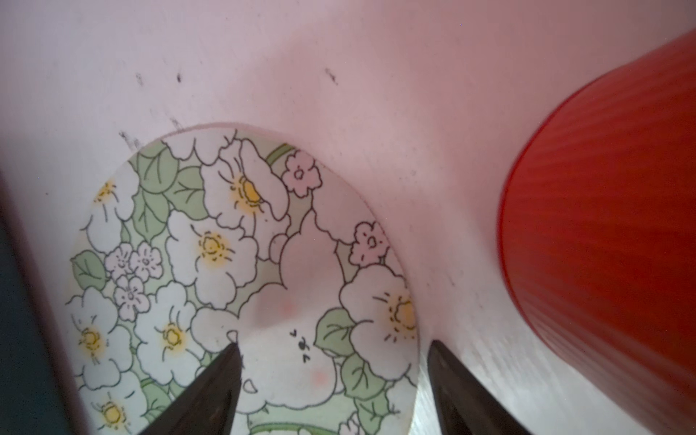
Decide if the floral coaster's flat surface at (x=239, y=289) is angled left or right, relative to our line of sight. left
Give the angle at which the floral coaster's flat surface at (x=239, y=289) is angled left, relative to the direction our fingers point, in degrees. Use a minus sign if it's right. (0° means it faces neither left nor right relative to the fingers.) 11
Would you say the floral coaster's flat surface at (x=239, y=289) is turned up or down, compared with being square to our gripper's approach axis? up
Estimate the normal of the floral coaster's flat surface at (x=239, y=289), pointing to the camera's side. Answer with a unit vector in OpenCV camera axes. (-0.14, 0.04, -0.99)
